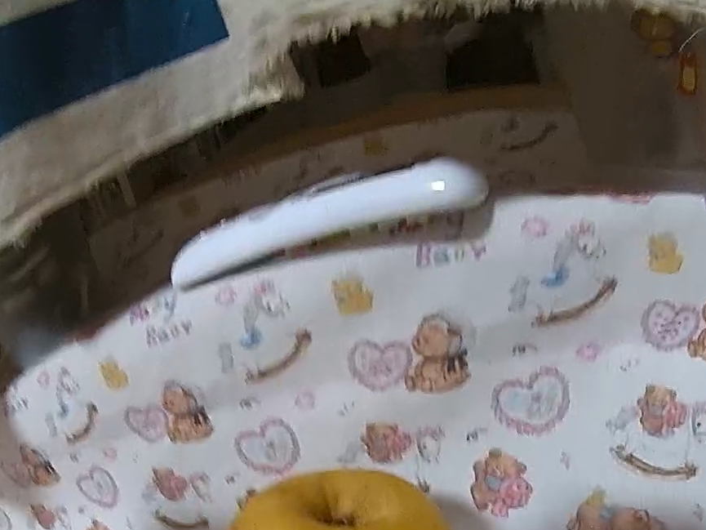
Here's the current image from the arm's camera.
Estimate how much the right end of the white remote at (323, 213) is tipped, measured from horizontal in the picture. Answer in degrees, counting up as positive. 17
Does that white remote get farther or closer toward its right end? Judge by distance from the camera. closer
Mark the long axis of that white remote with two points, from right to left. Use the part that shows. (486, 178) and (168, 273)
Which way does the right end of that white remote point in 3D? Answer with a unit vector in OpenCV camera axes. [0.90, -0.20, -0.38]
